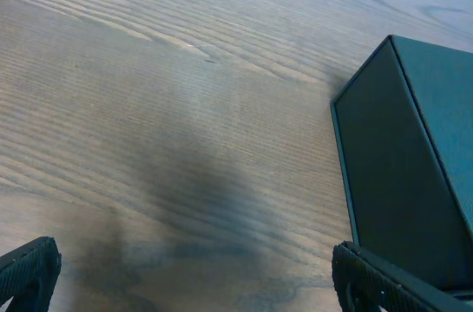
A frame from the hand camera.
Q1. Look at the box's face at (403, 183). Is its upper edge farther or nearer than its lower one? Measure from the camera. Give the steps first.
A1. Normal (right, down, forward): (-0.96, -0.20, -0.19)
Result: farther

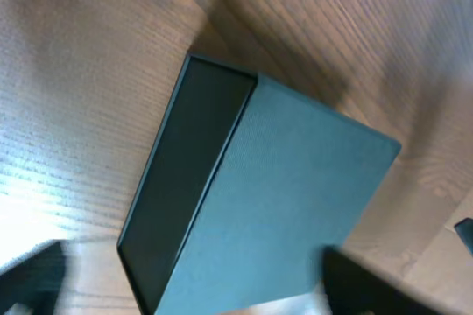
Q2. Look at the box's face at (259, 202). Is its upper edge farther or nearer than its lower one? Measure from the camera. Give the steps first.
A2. Normal (right, down, forward): (0.58, 0.42, -0.70)
Result: nearer

